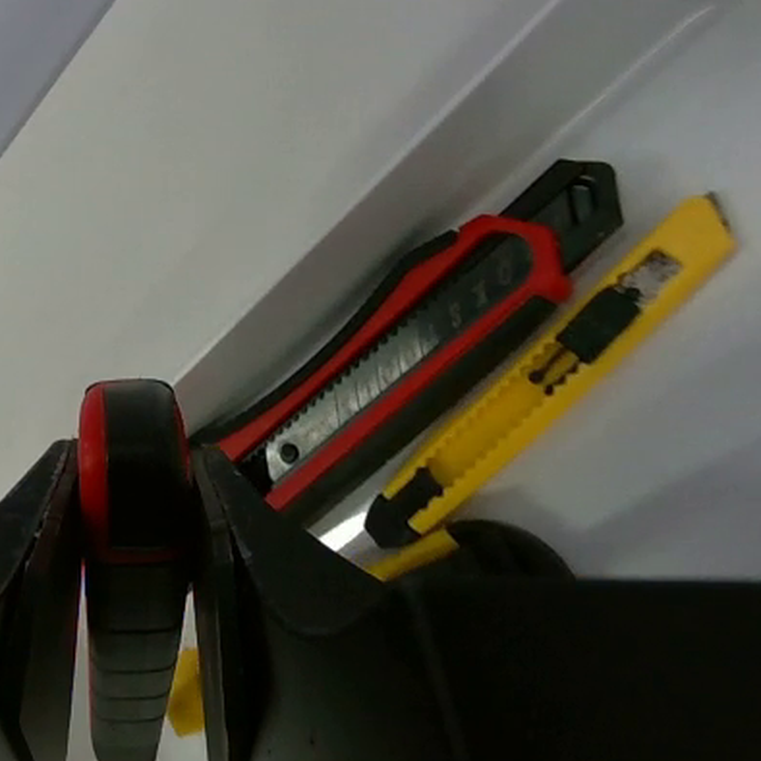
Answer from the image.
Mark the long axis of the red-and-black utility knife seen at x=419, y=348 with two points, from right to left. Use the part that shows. x=614, y=171 and x=250, y=500
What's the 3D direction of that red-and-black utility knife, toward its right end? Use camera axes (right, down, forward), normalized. [0.69, -0.65, -0.32]
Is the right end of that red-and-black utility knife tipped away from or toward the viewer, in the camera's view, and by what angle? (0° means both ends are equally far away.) Toward by 17°.
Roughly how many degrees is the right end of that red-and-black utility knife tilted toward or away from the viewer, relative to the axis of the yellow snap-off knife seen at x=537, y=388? Toward by 3°.
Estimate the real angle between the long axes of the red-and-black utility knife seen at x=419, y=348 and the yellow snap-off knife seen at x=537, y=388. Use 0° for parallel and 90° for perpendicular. 5°.
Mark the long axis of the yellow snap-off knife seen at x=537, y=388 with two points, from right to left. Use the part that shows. x=730, y=211 and x=374, y=538
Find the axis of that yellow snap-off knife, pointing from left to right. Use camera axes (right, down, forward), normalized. [0.65, -0.71, -0.27]
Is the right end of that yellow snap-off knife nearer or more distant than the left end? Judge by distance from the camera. Nearer.
